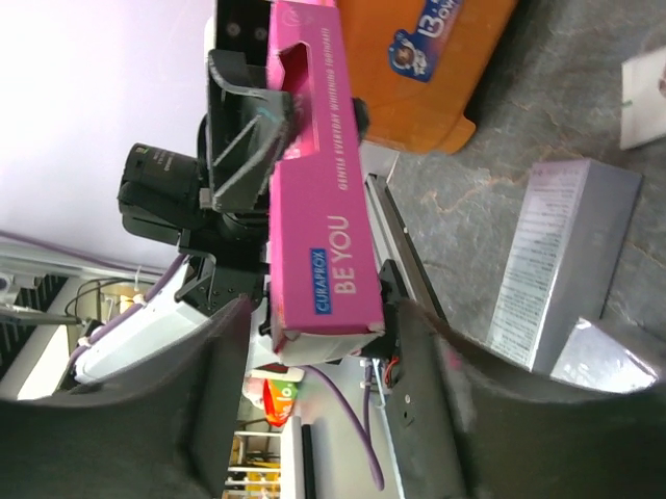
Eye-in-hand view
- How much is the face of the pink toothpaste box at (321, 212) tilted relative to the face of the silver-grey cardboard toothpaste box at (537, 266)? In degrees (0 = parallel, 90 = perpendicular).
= 81 deg
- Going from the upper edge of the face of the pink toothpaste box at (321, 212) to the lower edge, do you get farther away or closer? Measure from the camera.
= closer
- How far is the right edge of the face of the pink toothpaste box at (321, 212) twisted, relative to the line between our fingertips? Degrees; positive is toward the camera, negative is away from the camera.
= -9
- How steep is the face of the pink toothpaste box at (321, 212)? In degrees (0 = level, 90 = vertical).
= 82 deg
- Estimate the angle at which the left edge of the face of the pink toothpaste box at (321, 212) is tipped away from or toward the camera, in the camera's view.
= 10 deg toward
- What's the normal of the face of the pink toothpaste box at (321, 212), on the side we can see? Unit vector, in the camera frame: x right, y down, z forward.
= [0.17, -0.43, -0.89]
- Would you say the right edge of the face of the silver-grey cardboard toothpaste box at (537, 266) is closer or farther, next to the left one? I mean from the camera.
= closer
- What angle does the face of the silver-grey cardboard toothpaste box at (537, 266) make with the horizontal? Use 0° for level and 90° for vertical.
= 1 deg
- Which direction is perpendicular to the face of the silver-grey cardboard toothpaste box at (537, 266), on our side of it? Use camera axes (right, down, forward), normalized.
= [-0.95, -0.18, -0.27]
